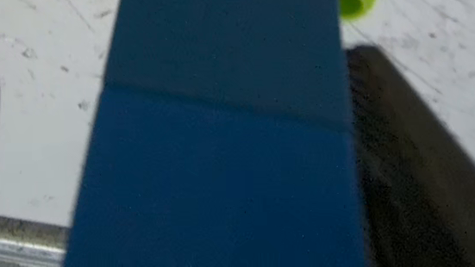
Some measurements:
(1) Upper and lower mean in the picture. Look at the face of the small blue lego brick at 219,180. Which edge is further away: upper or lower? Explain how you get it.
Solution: Normal (right, down, forward): (0.13, -0.31, -0.94)
Result: upper
